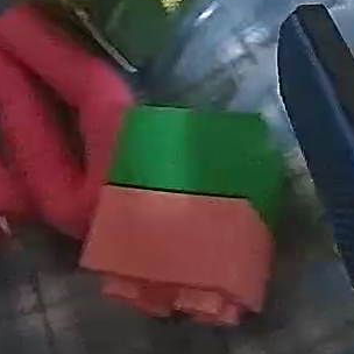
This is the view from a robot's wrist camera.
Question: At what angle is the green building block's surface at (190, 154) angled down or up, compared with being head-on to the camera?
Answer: 22° up

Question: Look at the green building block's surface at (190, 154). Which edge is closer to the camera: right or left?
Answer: the right edge

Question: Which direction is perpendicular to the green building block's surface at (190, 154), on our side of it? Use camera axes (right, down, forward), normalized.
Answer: x=-0.30, y=-0.33, z=-0.89

